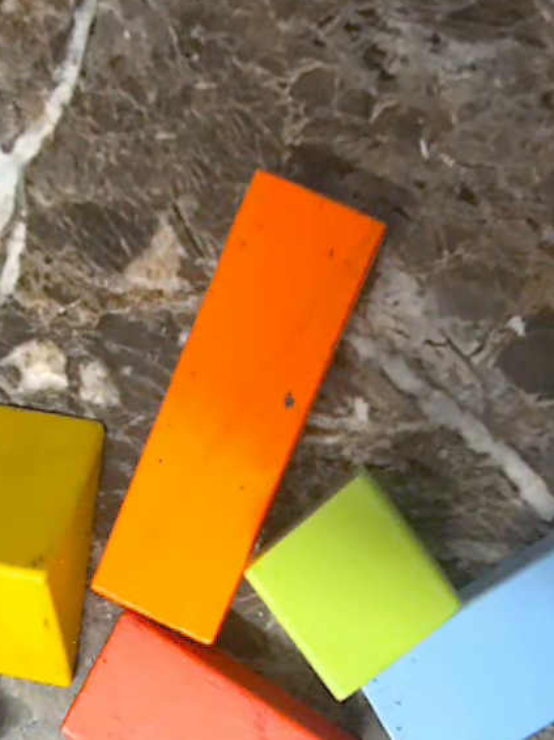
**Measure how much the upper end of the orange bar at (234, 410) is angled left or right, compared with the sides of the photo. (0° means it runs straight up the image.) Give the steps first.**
Ends: upper (322, 195); lower (149, 618)
Result: 22 degrees right

